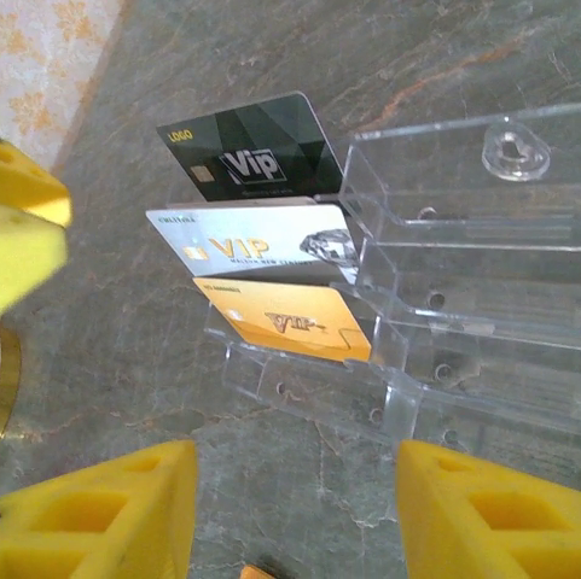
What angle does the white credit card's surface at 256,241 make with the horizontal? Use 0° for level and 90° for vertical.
67 degrees
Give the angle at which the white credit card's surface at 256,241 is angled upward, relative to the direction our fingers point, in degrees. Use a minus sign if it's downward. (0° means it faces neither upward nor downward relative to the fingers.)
-28
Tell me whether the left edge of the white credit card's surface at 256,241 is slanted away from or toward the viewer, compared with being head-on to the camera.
away
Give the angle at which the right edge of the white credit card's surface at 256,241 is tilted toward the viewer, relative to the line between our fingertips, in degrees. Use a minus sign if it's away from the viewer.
20
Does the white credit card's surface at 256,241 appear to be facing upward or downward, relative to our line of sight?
down
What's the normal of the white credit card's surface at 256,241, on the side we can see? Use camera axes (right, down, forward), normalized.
x=-0.35, y=0.76, z=-0.55
